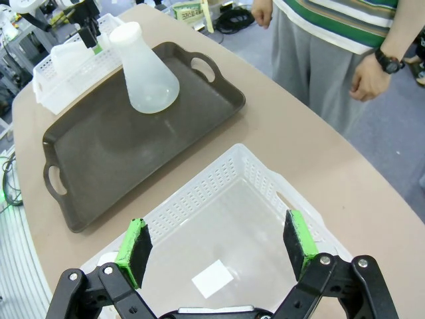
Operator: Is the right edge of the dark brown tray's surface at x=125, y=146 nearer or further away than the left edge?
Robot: nearer
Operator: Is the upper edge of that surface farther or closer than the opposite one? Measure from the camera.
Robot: farther
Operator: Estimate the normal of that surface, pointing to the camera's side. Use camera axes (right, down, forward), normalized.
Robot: x=-0.15, y=-0.42, z=-0.89
